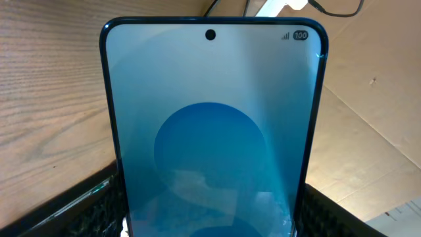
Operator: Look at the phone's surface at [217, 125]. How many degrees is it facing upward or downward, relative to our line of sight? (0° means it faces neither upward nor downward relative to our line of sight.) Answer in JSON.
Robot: {"direction": "down", "degrees": 21}
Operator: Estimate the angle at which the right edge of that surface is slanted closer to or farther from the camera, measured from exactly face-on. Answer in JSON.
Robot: {"direction": "none", "degrees": 0}
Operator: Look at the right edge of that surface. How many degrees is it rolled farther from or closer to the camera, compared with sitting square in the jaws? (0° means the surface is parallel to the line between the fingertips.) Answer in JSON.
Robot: {"direction": "closer", "degrees": 1}
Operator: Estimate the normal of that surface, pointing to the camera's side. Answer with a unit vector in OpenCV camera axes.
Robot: x=-0.02, y=0.33, z=-0.94
